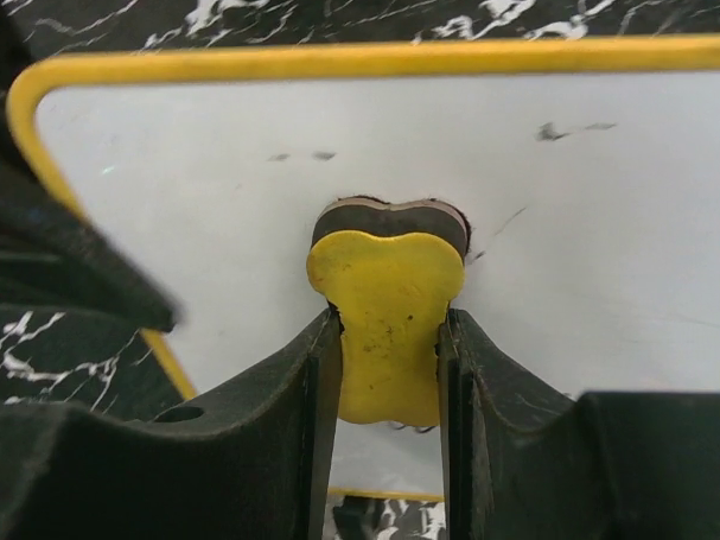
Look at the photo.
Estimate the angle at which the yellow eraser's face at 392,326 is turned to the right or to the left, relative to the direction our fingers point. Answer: To the left by 3°.
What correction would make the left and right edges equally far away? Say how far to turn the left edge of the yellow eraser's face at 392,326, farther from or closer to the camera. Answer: Turn it closer to the camera by 5°.
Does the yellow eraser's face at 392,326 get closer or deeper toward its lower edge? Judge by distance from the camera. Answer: Deeper.
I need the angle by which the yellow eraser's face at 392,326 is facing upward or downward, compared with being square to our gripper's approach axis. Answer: Upward by 19°.
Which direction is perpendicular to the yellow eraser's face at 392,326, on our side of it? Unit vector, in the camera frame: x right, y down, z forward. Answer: x=-0.12, y=0.53, z=-0.84
